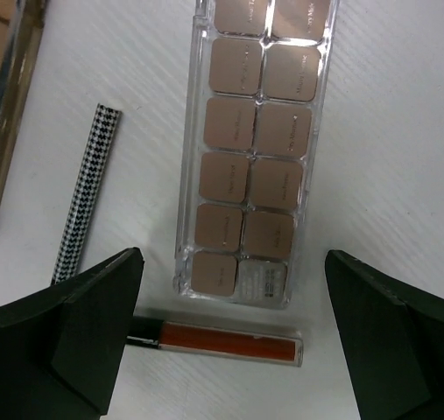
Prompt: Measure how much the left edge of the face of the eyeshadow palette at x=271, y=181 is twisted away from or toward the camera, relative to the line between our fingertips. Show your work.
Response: Normal (right, down, forward): [-0.14, 0.23, -0.96]
Line between the fingertips: [1.00, -0.01, -0.05]
Result: 5° away

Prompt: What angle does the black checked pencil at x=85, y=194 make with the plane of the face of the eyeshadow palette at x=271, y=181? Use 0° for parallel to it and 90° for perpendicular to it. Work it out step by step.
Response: Ends: upper x=109, y=107; lower x=61, y=285
Axis, lower to upper (right, down, forward): [0.35, -0.90, -0.27]
Other normal: [-0.14, 0.23, -0.96]
Result: 0°

